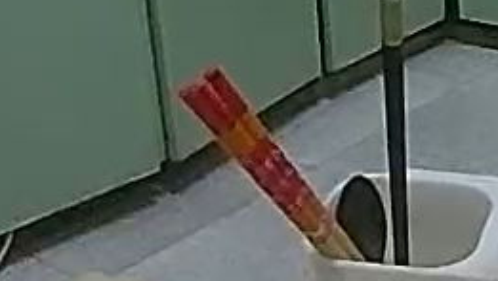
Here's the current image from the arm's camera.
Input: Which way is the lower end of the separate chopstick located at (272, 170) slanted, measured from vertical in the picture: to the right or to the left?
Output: right
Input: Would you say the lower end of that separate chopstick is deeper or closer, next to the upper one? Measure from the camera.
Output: deeper
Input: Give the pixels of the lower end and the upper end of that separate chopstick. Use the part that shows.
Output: (351, 266) and (195, 74)
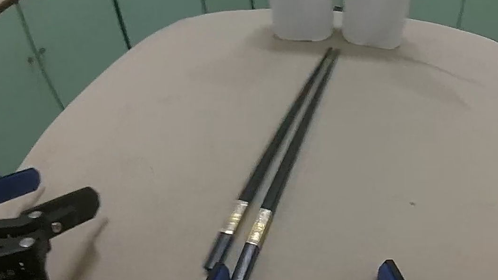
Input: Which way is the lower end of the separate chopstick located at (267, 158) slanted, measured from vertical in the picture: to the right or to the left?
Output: left
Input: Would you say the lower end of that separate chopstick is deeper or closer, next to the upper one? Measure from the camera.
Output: closer
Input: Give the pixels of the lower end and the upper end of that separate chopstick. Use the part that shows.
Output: (208, 271) and (330, 48)
